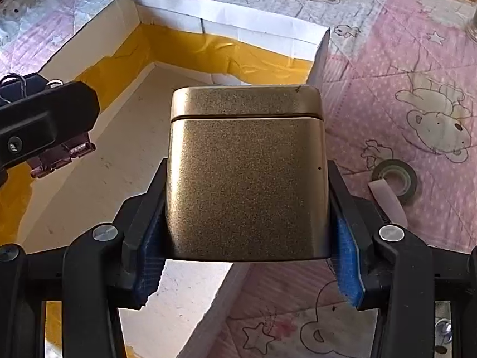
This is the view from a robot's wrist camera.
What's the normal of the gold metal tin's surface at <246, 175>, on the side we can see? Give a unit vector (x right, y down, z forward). (-0.09, -0.14, -0.99)
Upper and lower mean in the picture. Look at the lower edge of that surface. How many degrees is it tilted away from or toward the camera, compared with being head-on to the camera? toward the camera by 9°
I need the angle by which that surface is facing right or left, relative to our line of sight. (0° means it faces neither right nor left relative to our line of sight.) left by 4°
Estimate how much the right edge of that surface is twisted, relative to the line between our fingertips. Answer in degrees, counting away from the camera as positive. -4
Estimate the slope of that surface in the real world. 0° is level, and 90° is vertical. 18°
